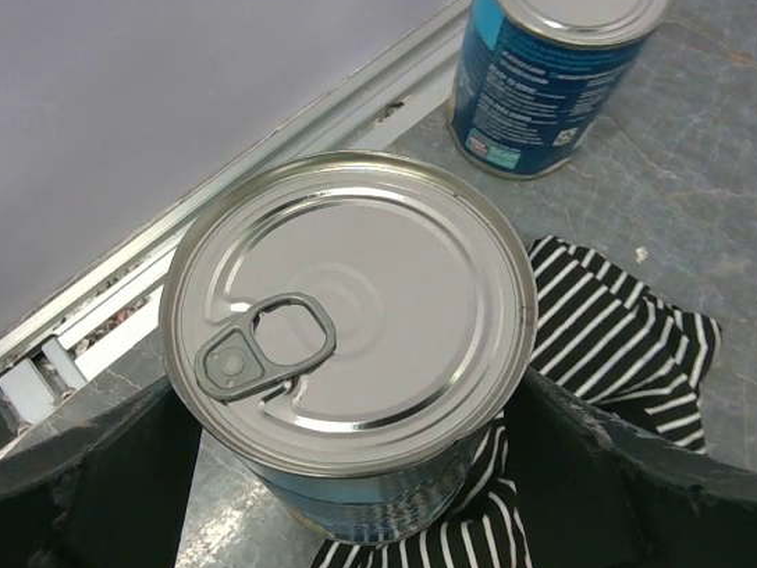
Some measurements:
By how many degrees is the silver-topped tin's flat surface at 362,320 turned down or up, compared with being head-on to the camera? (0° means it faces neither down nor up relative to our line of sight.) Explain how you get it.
Normal (right, down, forward): x=-0.02, y=-0.44, z=-0.90
Result: 22° up.

